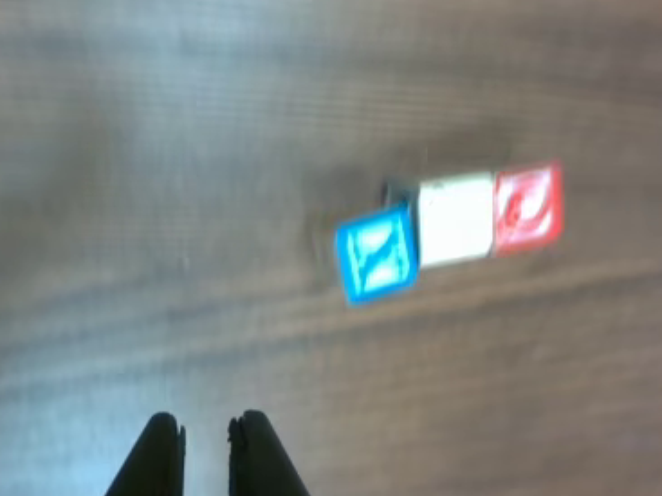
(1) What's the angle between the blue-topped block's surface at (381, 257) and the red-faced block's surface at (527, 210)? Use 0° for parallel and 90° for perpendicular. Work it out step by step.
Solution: Normal (right, down, forward): (0.32, 0.30, -0.90)
Other normal: (0.39, 0.17, -0.91)
Result: 8°
